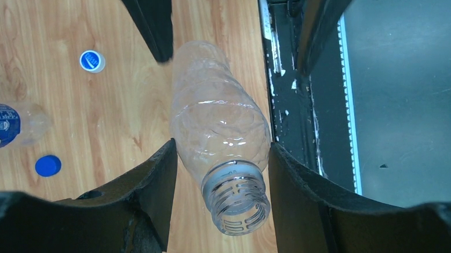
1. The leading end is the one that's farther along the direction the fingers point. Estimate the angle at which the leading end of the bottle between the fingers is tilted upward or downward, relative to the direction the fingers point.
4° downward
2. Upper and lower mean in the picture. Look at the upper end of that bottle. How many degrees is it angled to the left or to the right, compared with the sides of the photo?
16° to the left
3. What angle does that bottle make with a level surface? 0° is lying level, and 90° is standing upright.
44°
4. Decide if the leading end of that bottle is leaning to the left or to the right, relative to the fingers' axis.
to the left
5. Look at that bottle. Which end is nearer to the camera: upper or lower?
the lower end
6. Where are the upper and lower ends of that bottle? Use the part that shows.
x=192, y=41 and x=247, y=233
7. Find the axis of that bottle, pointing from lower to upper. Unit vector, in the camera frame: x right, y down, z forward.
(-0.24, -0.74, 0.63)
